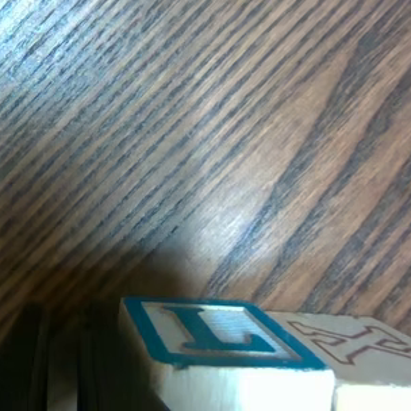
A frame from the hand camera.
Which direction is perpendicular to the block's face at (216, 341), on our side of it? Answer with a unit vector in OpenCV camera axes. (0.09, -0.98, -0.18)
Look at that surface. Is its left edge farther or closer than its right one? Closer
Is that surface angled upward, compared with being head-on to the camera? Yes
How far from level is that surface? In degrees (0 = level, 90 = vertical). 87°
